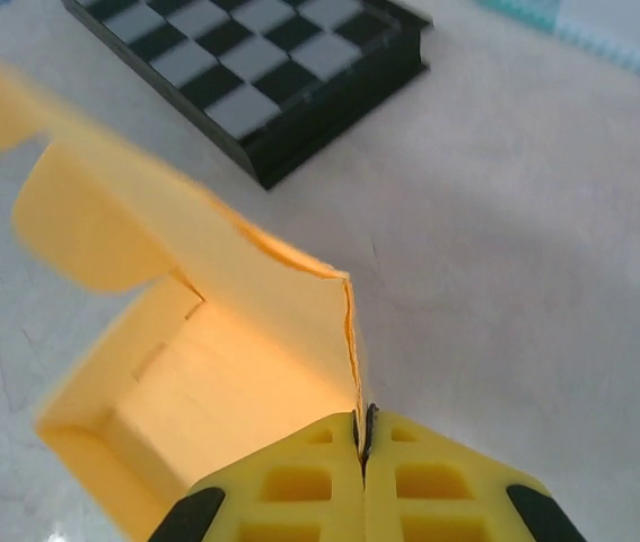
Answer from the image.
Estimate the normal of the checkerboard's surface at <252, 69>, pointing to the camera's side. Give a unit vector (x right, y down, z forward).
(-0.16, -0.46, -0.87)
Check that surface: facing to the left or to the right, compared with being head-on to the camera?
to the left
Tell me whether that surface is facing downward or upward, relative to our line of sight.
upward
